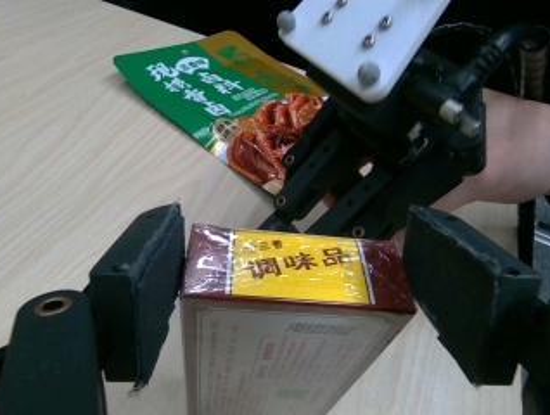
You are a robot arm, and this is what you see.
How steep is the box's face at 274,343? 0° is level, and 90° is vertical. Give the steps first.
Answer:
Normal (right, down, forward): x=0.03, y=0.69, z=-0.72
Up: x=0.14, y=-0.66, z=-0.74
Result: 85 deg.
